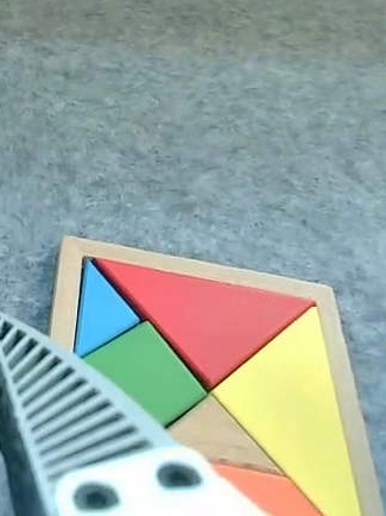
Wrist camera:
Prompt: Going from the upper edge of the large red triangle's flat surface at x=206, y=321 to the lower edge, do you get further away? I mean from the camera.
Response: No.

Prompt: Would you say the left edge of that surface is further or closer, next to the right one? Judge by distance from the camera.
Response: Closer.

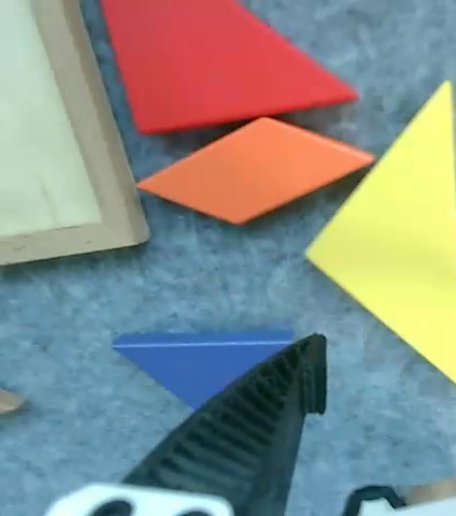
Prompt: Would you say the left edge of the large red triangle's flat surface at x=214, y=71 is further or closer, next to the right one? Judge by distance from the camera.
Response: Further.

